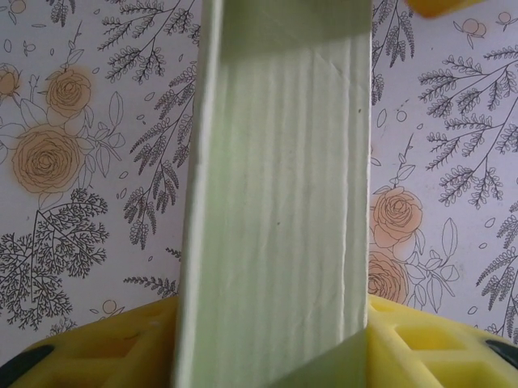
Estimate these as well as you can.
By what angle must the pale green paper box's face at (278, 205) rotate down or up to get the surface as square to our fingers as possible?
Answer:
Turn it 33 degrees down
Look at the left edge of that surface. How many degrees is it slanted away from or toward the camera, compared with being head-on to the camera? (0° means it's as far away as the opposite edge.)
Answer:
10 degrees toward
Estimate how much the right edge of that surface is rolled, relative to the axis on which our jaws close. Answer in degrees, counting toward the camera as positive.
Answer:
-7
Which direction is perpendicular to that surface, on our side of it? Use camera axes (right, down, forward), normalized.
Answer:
(0.11, -0.12, -0.99)
